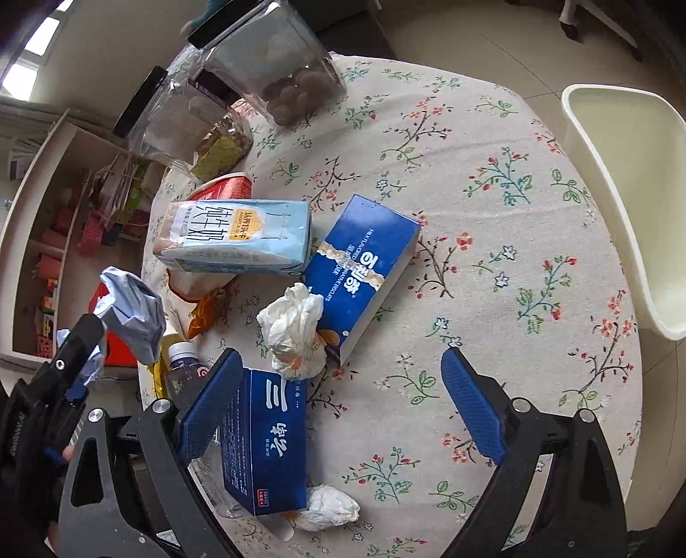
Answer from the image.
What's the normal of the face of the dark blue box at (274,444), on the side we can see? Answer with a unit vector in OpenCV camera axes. [0.58, -0.32, -0.75]
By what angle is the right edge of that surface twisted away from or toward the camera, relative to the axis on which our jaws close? 35° away from the camera
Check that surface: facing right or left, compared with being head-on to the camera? right
